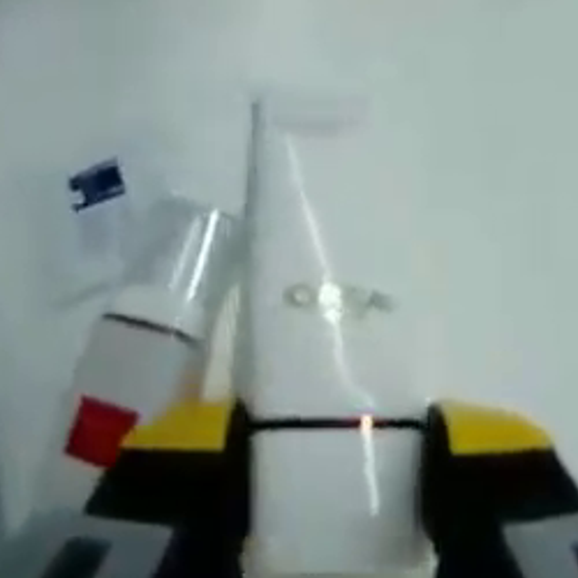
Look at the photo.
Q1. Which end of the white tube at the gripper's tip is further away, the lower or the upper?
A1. Upper

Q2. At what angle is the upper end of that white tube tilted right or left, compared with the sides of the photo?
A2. 5° left

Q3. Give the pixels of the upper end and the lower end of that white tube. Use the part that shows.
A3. (305,98) and (350,572)

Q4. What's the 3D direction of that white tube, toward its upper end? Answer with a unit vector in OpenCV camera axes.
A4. (-0.02, -0.76, 0.65)

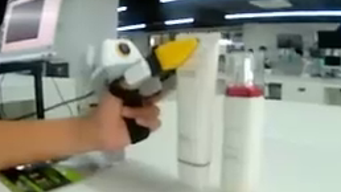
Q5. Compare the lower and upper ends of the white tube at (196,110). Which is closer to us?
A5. Upper

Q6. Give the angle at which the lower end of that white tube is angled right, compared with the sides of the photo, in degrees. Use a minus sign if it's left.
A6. -5

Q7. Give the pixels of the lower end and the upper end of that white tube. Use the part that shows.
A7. (189,187) and (203,32)

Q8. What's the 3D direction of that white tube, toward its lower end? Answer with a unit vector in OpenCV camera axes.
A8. (-0.06, 0.97, 0.24)

